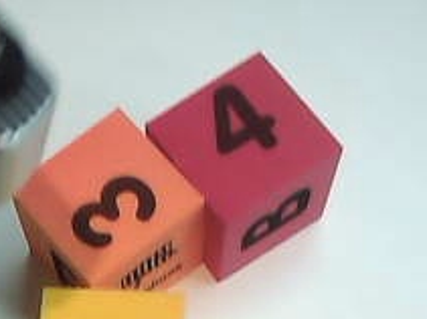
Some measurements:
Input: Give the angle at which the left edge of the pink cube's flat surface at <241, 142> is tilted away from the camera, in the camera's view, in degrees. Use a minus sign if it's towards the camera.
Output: -3
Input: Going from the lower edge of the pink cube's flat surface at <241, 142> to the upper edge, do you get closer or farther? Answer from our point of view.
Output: Farther.
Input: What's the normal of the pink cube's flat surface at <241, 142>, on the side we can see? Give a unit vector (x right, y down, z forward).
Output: [0.02, -0.52, -0.85]
